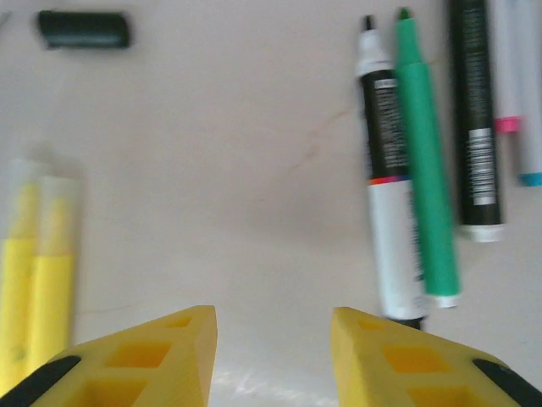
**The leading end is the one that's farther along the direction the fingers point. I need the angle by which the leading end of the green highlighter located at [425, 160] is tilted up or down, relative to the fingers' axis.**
63 degrees up

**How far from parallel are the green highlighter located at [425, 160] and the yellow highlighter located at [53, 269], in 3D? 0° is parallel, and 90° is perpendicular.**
10 degrees

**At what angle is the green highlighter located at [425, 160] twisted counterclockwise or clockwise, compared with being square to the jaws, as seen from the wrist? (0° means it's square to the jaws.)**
9 degrees counterclockwise

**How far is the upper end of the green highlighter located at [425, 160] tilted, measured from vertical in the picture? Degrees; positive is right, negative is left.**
-8

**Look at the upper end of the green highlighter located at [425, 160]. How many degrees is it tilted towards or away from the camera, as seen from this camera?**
4 degrees away

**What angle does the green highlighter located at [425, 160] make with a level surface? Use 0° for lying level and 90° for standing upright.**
1 degree

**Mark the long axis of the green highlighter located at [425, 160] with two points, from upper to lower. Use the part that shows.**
[403, 8] and [445, 307]

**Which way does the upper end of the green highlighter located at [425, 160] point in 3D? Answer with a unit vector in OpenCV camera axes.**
x=-0.14, y=-0.99, z=0.00

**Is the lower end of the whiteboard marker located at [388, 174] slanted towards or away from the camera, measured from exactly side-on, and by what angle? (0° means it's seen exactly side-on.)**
0 degrees

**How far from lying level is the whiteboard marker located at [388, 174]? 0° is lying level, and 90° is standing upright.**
2 degrees

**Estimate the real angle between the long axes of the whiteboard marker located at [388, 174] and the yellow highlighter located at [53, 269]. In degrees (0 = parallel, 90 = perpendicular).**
11 degrees

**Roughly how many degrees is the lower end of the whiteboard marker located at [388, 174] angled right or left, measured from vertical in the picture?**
7 degrees right

